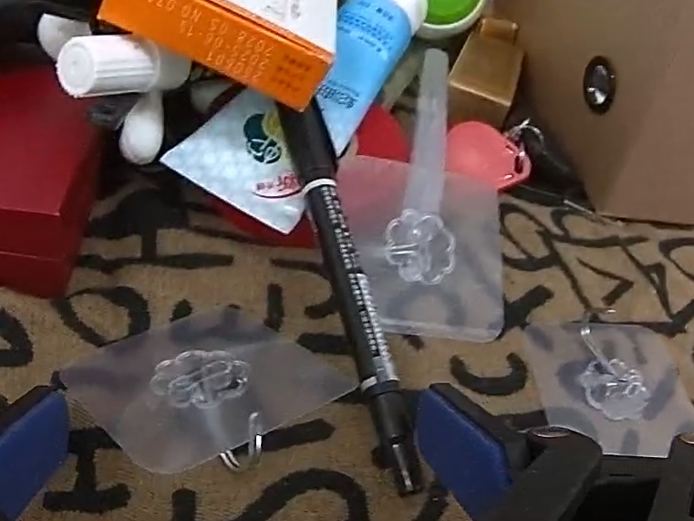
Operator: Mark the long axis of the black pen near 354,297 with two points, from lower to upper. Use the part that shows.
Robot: 412,493 and 291,102
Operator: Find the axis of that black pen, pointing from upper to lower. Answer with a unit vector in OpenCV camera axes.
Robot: x=0.28, y=0.88, z=-0.38
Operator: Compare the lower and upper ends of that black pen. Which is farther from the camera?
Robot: The upper end
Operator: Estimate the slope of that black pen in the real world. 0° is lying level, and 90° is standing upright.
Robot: 21 deg
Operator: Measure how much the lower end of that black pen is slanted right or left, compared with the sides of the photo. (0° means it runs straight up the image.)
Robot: Right by 17 deg
